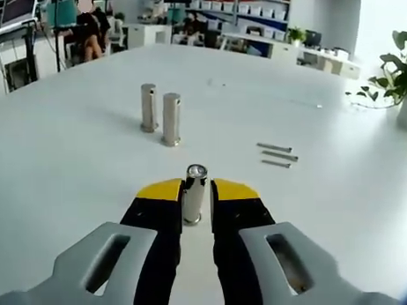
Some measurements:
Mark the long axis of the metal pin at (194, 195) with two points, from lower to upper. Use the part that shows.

(190, 225) and (197, 164)

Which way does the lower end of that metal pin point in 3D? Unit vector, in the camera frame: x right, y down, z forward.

[-0.09, 0.83, 0.55]

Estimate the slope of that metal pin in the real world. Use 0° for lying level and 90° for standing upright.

83°

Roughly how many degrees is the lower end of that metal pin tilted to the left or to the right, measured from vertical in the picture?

7° to the left

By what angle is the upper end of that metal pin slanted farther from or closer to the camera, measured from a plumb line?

6° farther from the camera

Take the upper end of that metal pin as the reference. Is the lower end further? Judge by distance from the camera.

yep

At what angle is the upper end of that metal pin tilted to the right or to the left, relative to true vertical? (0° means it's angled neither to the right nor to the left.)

2° to the left

